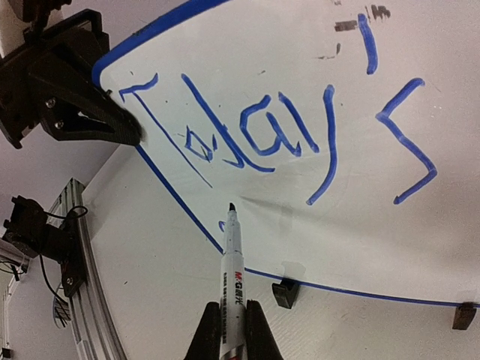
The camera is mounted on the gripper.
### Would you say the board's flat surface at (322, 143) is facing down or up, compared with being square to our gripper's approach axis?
Down.

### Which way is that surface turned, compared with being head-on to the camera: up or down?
Down.

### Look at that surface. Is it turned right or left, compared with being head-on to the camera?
Left.

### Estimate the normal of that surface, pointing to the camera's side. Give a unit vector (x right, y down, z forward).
(-0.40, 0.72, -0.57)

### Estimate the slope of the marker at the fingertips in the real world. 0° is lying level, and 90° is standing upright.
17 degrees.

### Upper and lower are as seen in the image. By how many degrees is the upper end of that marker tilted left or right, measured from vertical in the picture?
0 degrees.

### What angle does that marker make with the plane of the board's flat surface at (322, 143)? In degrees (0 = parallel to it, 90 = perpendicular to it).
61 degrees.

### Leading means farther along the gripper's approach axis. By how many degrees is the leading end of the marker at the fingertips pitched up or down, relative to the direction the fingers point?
10 degrees up.

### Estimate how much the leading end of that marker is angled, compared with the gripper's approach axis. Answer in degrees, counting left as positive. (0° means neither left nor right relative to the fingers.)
0

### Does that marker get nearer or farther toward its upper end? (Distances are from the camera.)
Farther.

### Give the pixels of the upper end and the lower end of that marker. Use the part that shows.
(232, 203) and (232, 359)

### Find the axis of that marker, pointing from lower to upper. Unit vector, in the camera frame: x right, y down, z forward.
(-0.02, -0.58, 0.81)

